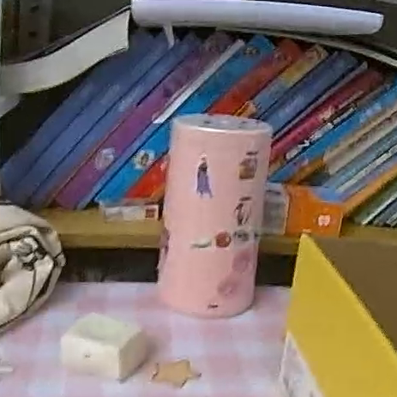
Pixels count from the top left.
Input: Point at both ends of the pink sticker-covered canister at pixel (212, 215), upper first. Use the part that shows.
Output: (224, 113) and (202, 317)
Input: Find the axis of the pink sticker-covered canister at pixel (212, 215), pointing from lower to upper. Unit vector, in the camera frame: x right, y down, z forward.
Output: [0.08, -0.96, -0.26]
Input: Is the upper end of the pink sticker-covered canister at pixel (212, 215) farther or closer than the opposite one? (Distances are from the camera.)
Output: closer
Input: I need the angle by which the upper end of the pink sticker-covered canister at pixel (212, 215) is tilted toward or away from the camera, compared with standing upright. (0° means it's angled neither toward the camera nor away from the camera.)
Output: away by 2 degrees
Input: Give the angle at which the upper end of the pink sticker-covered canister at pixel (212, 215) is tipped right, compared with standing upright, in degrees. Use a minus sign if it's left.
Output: 0
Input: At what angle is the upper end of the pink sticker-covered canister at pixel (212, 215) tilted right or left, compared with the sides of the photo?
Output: right by 6 degrees
